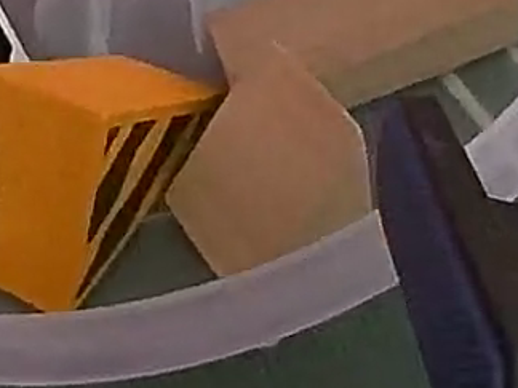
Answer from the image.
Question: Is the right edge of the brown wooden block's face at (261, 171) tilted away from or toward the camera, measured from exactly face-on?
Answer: Toward the camera

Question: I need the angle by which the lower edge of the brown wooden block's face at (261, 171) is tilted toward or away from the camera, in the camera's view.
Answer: Away from the camera by 5 degrees

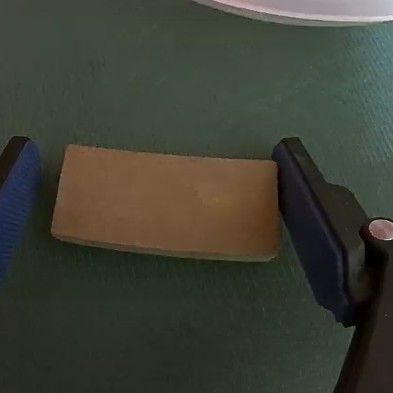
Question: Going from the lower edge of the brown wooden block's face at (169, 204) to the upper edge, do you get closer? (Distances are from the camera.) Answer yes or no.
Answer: No

